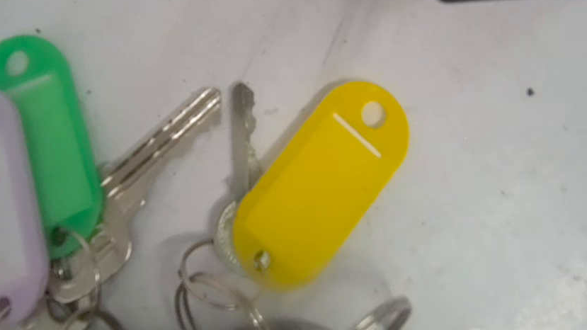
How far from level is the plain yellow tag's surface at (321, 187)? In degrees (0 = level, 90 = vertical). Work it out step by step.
Normal (right, down, forward): x=0.06, y=-0.08, z=-1.00
Up: x=0.06, y=-0.05, z=-1.00
Result: 1°
